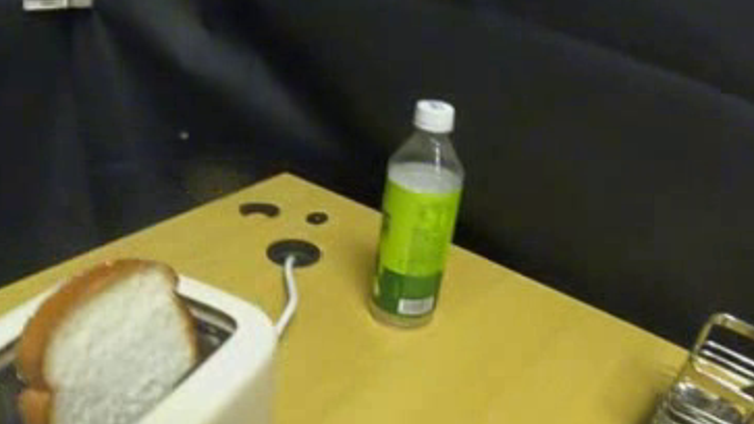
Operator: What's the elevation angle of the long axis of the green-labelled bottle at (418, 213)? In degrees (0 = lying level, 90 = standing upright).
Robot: 81 degrees
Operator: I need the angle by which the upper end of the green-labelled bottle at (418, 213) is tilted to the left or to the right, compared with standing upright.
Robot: 0 degrees
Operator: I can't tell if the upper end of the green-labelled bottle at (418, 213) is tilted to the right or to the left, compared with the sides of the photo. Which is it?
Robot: to the right
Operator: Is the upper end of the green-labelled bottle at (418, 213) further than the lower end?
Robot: no
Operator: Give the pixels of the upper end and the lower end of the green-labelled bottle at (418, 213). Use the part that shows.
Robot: (435, 101) and (398, 325)
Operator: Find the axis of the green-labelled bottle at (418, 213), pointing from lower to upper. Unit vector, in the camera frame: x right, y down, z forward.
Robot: [0.12, -0.94, -0.31]
